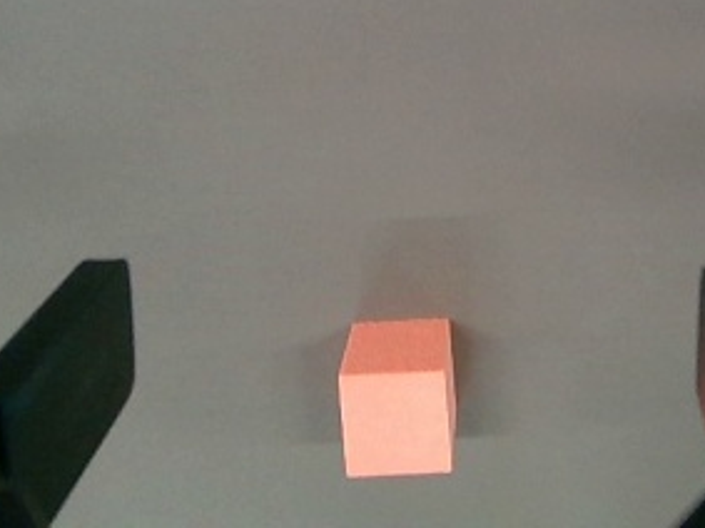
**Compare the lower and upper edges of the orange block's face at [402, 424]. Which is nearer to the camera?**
upper

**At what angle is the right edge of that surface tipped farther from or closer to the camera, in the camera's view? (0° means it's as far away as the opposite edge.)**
closer by 6 degrees

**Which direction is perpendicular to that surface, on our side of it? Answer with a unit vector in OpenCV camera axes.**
(-0.14, 0.40, -0.91)

